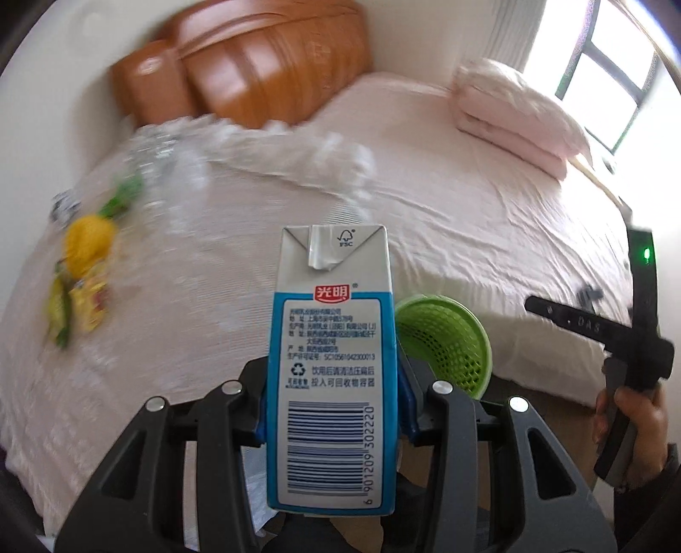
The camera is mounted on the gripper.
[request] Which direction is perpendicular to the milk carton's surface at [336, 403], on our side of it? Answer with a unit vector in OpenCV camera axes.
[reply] x=-0.02, y=-0.44, z=-0.90
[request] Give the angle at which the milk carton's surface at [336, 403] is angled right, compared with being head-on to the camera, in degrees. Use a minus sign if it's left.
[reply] -2
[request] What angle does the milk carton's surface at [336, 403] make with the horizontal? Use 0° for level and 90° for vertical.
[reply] 4 deg.
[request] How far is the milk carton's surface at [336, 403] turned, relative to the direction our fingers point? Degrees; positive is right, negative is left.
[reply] -4
